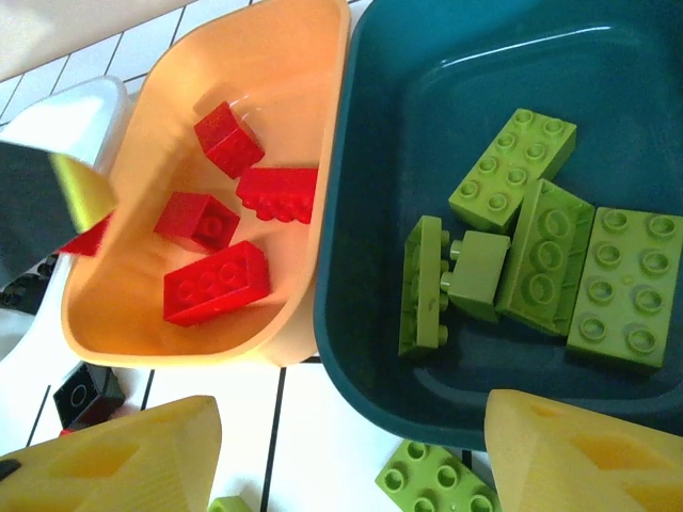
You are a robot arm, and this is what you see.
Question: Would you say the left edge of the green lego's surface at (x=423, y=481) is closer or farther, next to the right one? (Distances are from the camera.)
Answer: Farther.

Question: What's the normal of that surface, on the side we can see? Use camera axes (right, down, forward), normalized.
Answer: [-0.41, -0.44, -0.80]

